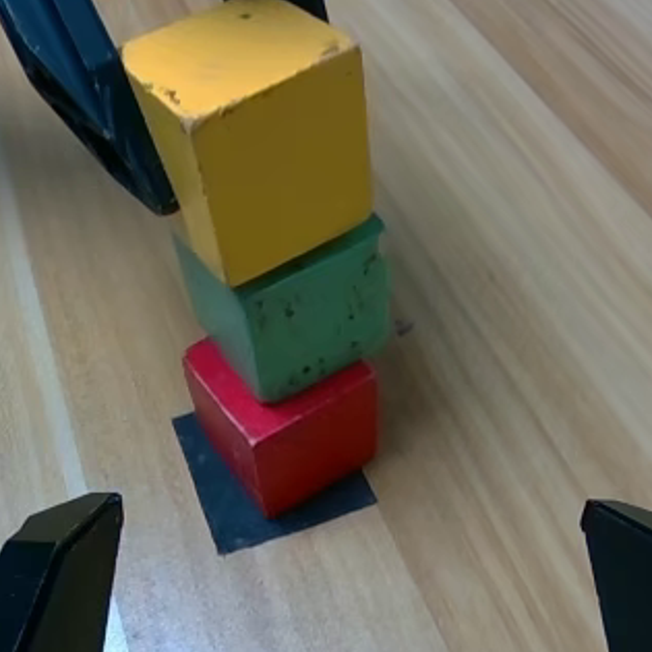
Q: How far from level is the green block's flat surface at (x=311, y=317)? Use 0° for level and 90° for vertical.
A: 89°
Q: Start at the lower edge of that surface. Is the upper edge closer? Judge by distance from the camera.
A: yes
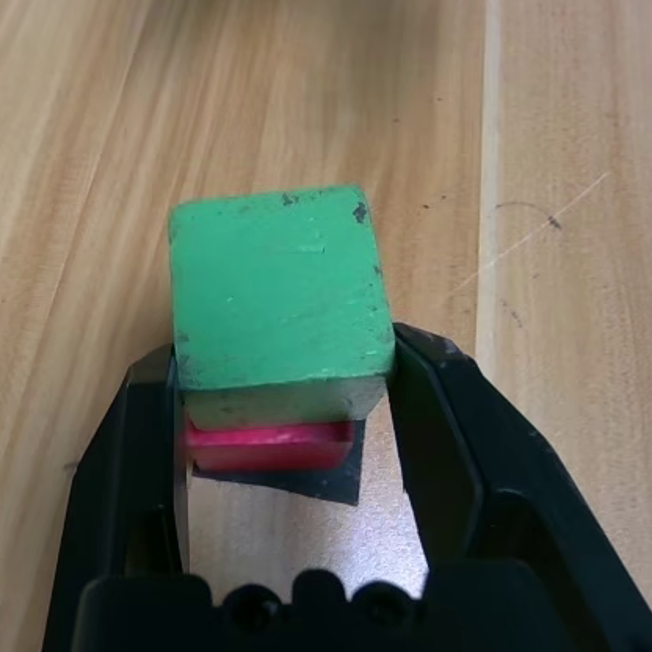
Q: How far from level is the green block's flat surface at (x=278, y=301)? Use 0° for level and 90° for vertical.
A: 4°
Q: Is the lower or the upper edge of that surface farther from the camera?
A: the upper edge
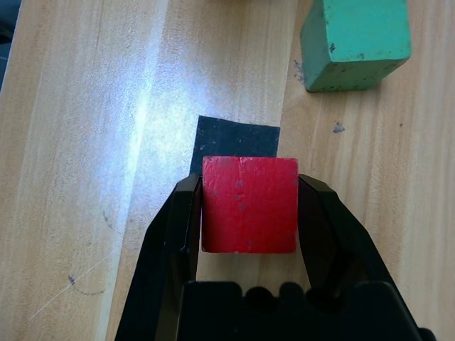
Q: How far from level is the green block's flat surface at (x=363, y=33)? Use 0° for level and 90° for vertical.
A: 5°
